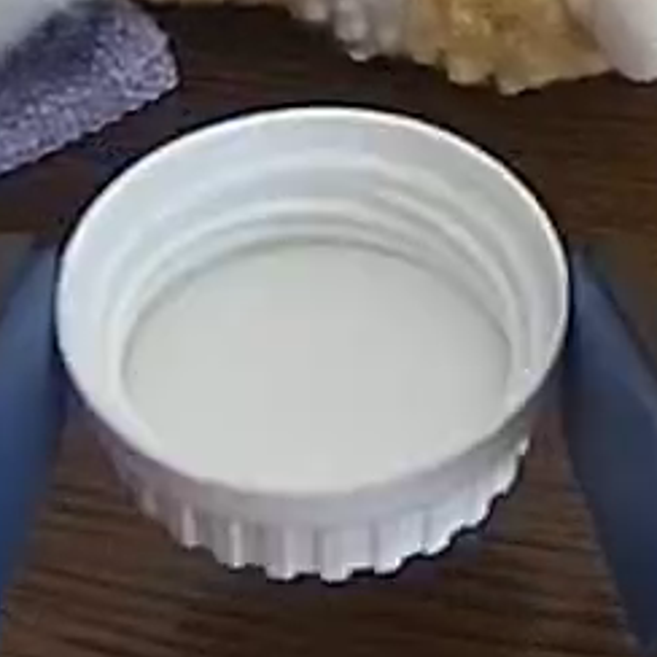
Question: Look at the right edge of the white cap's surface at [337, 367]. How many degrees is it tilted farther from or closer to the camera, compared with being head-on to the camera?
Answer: 7° closer

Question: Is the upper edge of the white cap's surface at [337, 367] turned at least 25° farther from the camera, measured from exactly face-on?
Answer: yes

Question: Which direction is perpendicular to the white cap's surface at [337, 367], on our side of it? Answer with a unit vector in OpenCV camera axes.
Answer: [-0.11, -0.59, -0.80]

